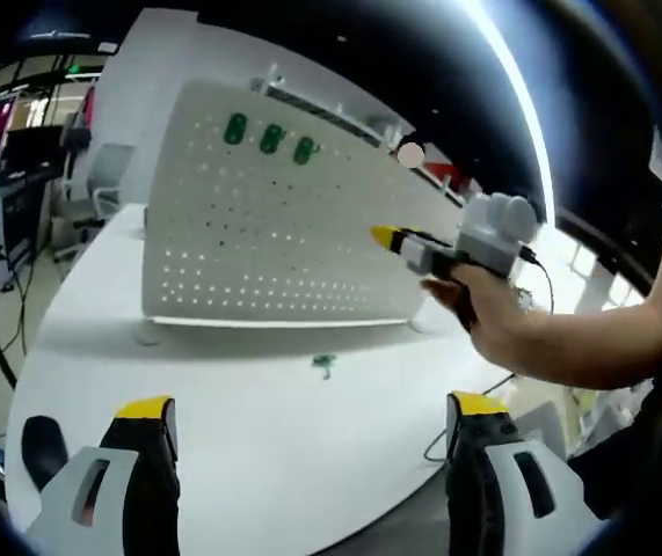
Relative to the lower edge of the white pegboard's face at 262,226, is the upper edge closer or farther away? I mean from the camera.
closer
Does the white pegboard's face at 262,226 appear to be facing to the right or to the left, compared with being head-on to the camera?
to the right
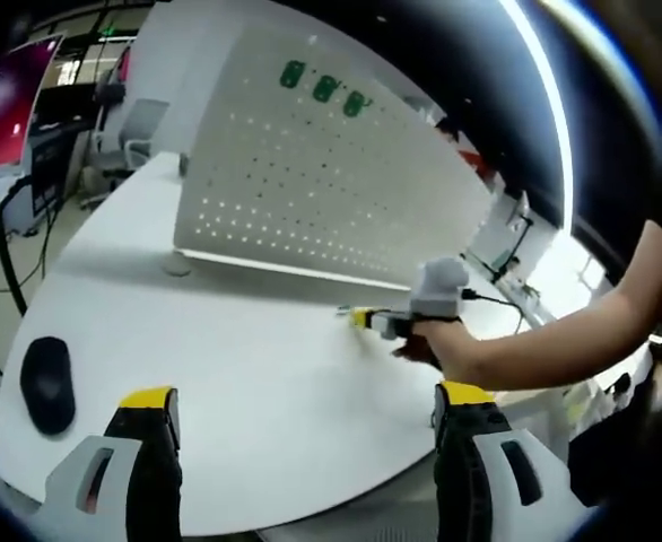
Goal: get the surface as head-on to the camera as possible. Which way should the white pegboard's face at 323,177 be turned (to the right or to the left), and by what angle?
turn it to the left by 23°
